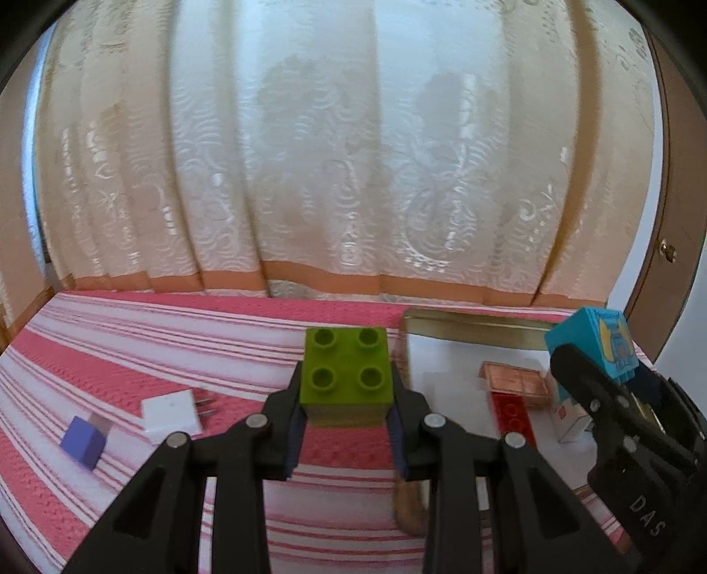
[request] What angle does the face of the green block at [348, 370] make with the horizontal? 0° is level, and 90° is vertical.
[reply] 24 degrees.
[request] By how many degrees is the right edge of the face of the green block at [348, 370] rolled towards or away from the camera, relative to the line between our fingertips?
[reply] Towards the camera by 4 degrees.
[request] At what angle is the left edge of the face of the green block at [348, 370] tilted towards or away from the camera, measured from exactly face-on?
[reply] Away from the camera by 2 degrees.
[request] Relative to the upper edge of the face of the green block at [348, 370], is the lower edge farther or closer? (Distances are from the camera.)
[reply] Closer.
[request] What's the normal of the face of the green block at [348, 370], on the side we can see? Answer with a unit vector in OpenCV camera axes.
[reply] [-0.03, -0.61, -0.79]
